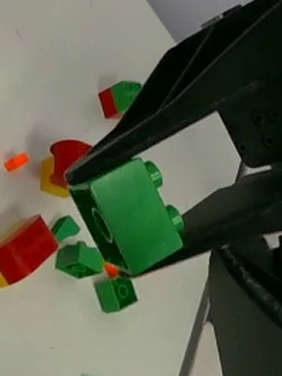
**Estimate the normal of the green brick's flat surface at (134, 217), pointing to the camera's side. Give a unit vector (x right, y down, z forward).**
(0.32, 0.00, -0.95)

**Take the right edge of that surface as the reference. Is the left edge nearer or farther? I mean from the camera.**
Nearer

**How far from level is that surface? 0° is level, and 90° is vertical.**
37 degrees

